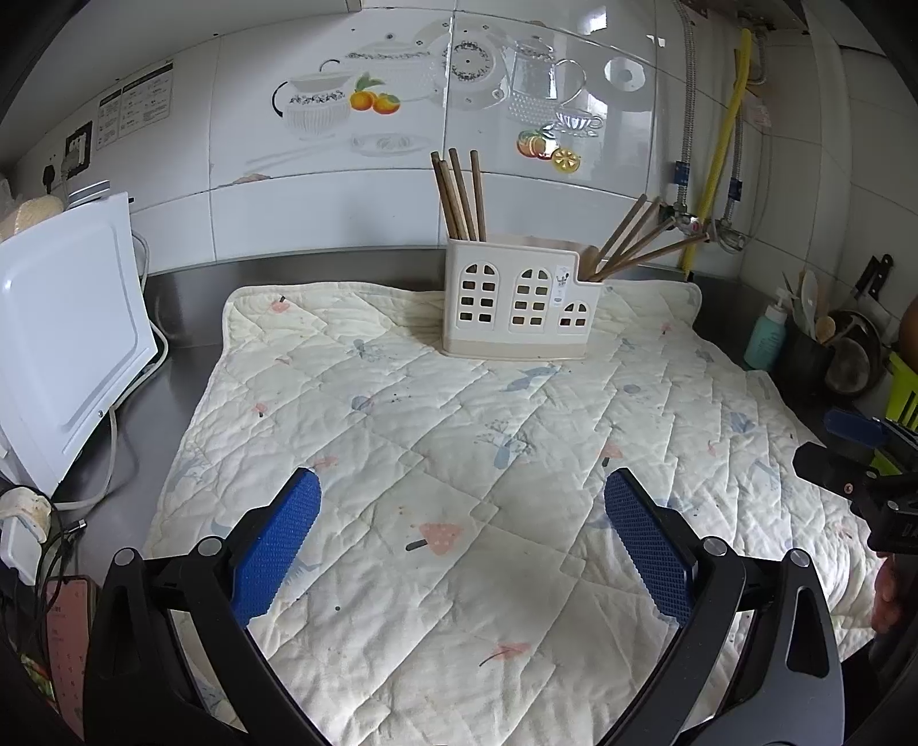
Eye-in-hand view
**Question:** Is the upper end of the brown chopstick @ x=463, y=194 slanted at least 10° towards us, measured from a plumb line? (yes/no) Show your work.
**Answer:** Ends: upper x=452, y=148; lower x=473, y=241
Axis, lower to upper (right, down, forward): x=-0.20, y=-0.57, z=-0.79
Up: x=0.06, y=-0.84, z=-0.53
Result: Yes

